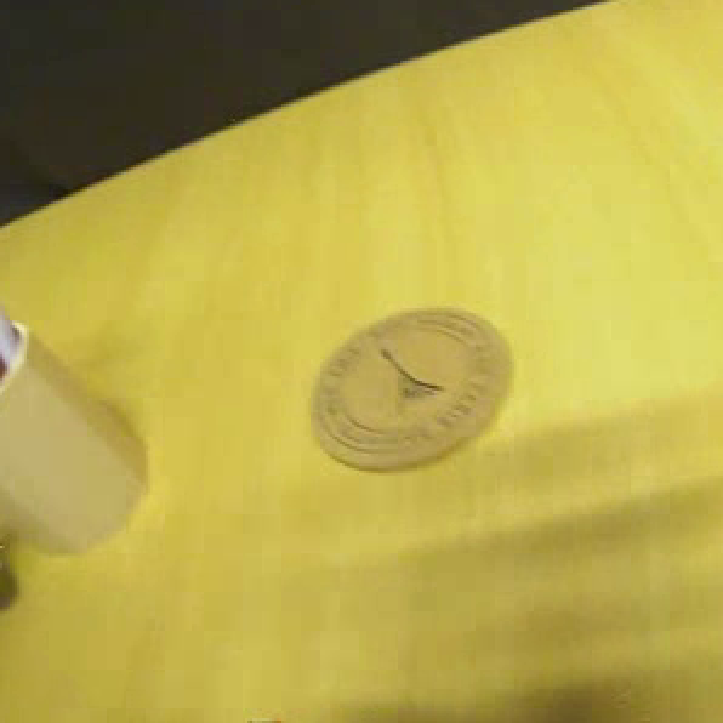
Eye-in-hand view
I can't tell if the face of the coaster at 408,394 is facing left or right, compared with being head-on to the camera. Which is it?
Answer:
left
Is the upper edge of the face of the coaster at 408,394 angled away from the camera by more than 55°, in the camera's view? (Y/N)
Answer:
N
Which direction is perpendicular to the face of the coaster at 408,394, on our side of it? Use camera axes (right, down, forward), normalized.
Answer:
[-0.39, -0.65, -0.65]
